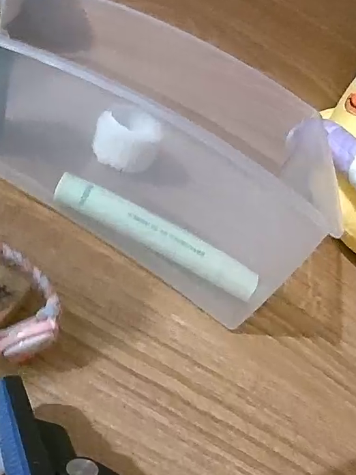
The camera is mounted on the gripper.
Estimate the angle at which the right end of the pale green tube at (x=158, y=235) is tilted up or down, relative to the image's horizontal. 29 degrees down
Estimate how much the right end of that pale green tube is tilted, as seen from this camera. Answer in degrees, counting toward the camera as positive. 5
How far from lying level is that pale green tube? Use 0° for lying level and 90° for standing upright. 5 degrees
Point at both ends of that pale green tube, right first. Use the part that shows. (x=255, y=292) and (x=57, y=183)
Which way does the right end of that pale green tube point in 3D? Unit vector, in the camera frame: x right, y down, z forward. x=0.89, y=0.46, z=-0.04
